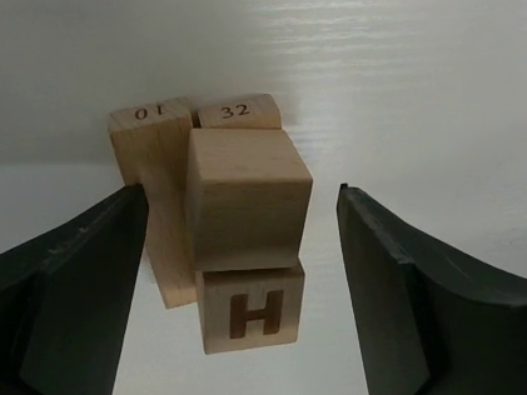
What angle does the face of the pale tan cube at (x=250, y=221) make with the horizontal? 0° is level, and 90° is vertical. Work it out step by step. Normal (right, down, forward): (0.21, 0.56, -0.80)
Up: (0.22, 0.56, -0.80)
Result: 1°.
